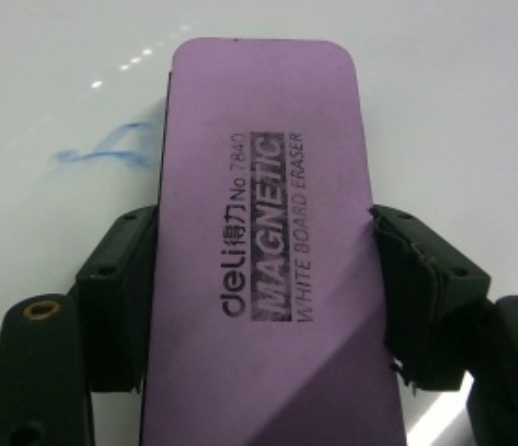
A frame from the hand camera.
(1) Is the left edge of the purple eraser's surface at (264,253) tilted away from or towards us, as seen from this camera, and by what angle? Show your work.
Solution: Normal (right, down, forward): [0.10, -0.36, -0.93]
Result: 7° towards
